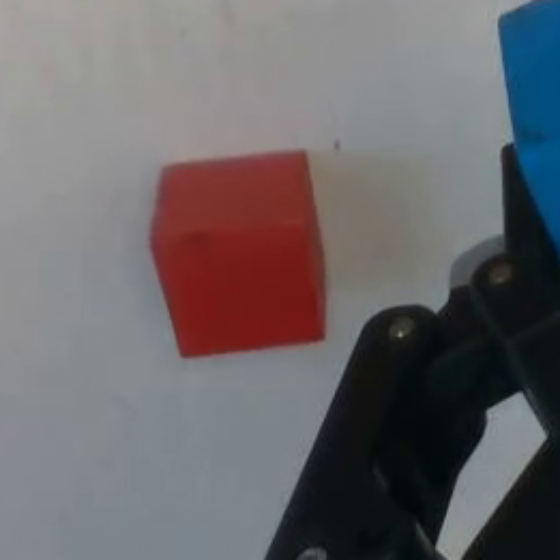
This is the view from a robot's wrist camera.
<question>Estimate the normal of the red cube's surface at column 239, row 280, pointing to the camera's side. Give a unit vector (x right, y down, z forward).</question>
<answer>x=-0.01, y=0.55, z=-0.84</answer>
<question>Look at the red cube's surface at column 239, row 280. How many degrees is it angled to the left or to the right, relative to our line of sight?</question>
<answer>3° left.</answer>
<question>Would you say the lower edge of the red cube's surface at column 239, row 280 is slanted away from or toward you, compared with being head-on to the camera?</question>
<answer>Away.</answer>
